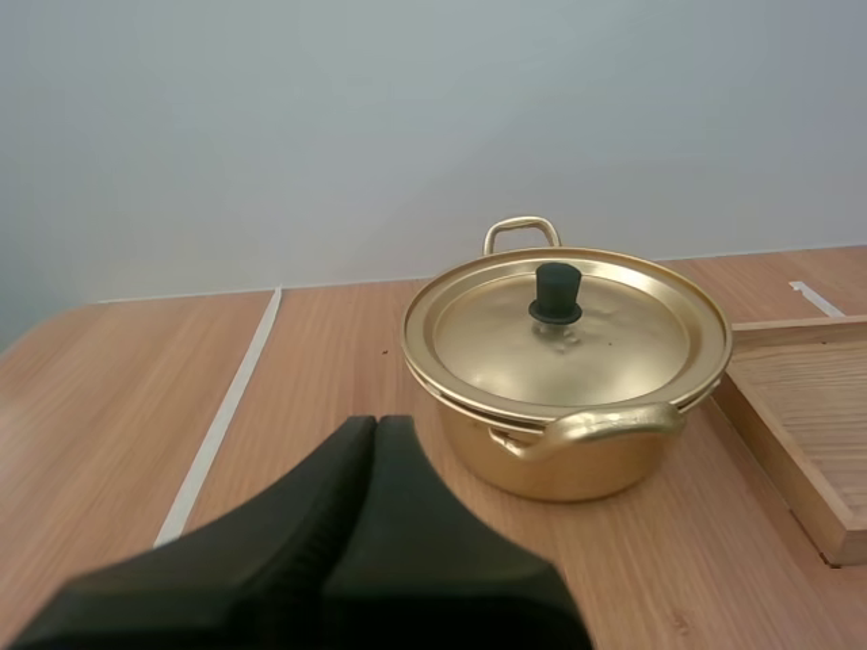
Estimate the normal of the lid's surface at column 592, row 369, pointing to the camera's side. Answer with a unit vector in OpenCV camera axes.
x=-0.11, y=-0.83, z=-0.55
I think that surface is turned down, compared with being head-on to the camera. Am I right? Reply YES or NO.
NO
